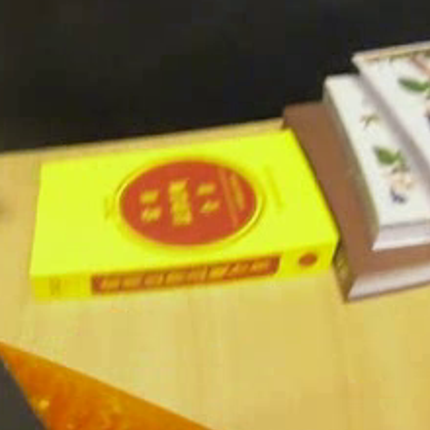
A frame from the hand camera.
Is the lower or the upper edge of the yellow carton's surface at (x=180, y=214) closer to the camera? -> The lower edge.
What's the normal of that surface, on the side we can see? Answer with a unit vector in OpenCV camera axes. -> [0.03, -0.71, -0.71]
